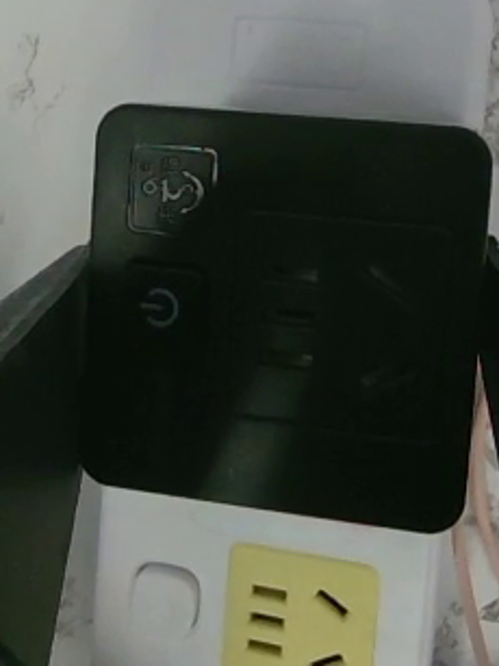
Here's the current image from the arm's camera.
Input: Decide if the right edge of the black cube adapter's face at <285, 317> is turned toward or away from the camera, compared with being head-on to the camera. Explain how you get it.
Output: Normal (right, down, forward): x=-0.19, y=0.25, z=-0.95
Result: Toward.
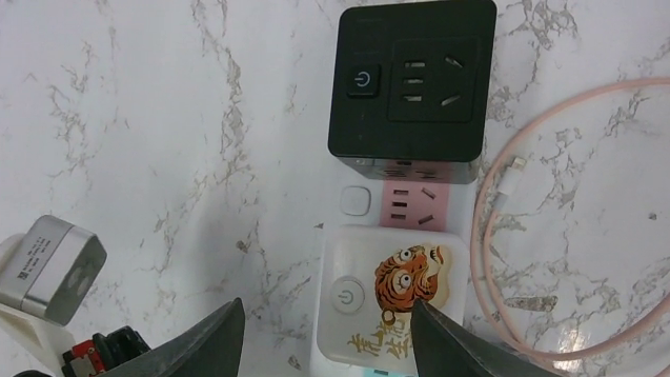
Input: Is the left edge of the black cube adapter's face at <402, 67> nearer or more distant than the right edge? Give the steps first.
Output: Normal (right, down, forward): x=-0.29, y=-0.12, z=-0.95
Result: More distant.
